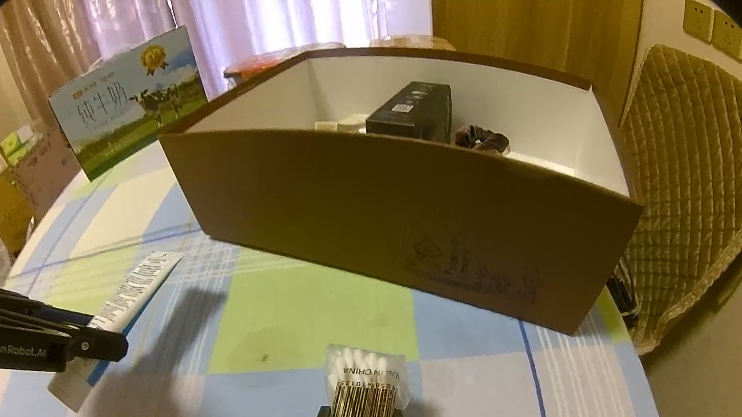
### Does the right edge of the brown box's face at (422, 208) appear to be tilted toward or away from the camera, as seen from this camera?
Toward the camera

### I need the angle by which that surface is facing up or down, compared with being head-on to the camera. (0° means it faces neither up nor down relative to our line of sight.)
37° down

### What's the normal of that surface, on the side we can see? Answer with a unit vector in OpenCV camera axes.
[-0.40, 0.58, -0.71]

